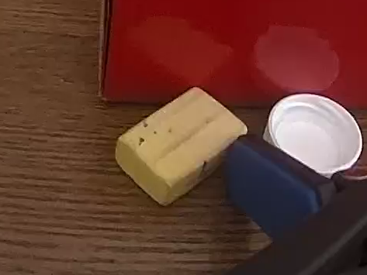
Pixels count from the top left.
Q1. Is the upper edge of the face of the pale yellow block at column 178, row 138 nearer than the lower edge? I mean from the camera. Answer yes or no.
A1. No.

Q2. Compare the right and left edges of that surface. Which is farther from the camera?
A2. The right edge.

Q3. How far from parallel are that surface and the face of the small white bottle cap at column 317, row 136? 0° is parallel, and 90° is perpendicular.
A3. 2°.

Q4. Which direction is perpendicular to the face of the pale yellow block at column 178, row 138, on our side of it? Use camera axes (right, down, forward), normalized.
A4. (0.17, -0.54, -0.82)

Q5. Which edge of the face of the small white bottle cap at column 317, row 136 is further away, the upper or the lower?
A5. The upper edge.

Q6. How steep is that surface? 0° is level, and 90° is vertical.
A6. 3°.

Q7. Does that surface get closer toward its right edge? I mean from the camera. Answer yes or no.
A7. No.

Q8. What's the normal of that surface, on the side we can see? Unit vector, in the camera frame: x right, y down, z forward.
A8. (0.19, -0.57, -0.80)

